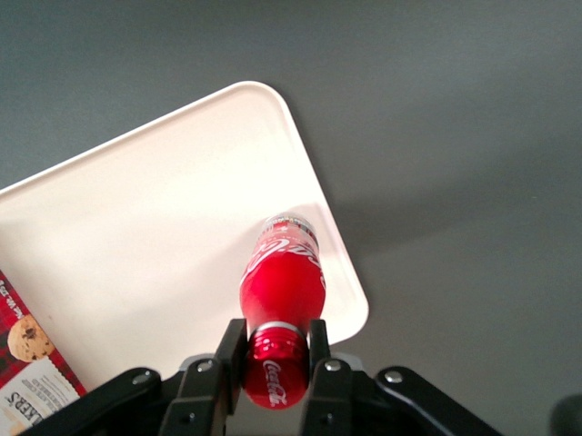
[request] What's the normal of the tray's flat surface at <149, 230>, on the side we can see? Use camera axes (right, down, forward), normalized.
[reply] (0.01, 0.25, -0.97)
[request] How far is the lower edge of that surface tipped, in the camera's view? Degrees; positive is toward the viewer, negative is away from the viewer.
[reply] -17
